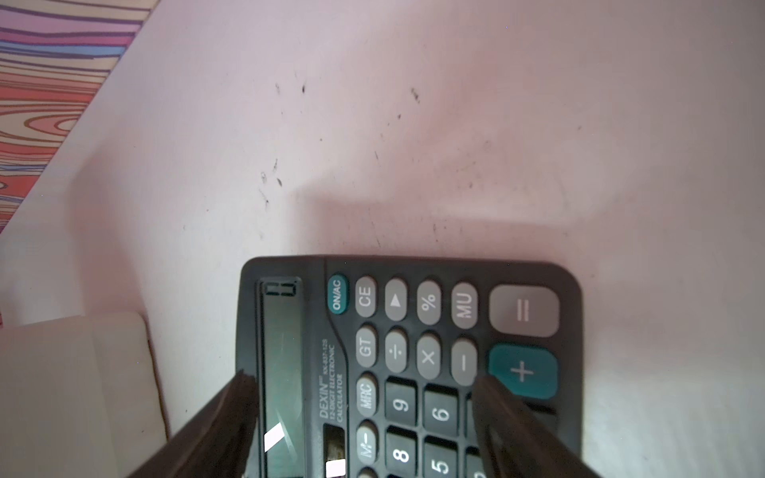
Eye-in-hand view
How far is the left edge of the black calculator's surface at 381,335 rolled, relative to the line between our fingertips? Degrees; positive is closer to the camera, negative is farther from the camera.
-21
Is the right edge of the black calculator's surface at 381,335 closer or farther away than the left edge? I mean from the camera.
closer
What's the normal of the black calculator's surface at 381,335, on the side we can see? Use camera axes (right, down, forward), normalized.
x=-0.31, y=-0.02, z=-0.95
